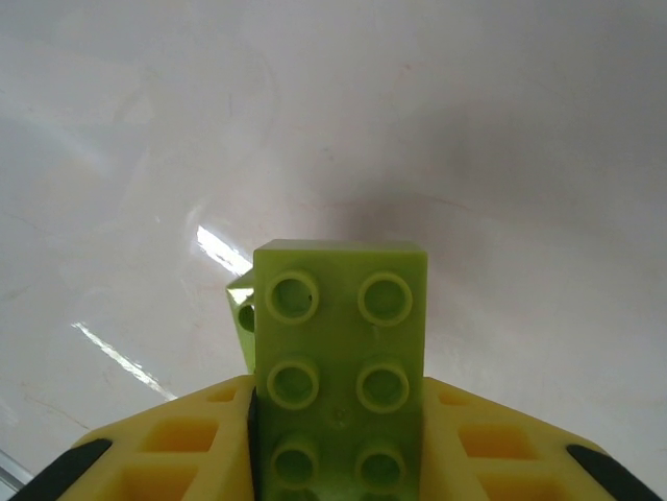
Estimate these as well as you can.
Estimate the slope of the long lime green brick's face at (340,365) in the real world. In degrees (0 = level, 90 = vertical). 13 deg.
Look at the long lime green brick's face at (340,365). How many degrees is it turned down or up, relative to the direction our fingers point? 21 deg up.
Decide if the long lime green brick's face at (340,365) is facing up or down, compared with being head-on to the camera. Down.
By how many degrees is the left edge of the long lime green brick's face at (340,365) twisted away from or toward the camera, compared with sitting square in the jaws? 3 deg away.
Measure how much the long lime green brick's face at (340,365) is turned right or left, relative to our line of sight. 2 deg left.
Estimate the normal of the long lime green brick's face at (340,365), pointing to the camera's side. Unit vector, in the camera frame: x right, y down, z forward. x=-0.05, y=0.11, z=-0.99
